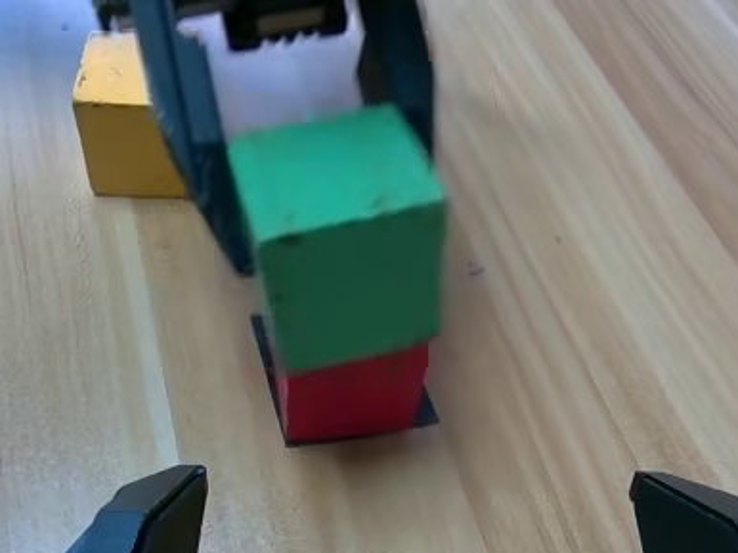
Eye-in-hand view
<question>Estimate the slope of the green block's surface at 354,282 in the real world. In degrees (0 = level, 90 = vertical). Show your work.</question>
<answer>Normal (right, down, forward): [0.26, 0.59, -0.76]
Up: [0.09, -0.70, -0.71]
Result: 81 degrees</answer>
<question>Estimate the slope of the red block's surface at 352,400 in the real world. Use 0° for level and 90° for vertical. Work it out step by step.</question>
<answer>Normal (right, down, forward): [0.21, 0.68, -0.70]
Up: [0.09, -0.70, -0.71]
Result: 88 degrees</answer>
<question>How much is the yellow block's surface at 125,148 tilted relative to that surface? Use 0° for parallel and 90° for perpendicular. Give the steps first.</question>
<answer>Normal (right, down, forward): [0.03, 0.71, -0.70]
Other normal: [0.21, 0.68, -0.70]
Result: 11 degrees</answer>
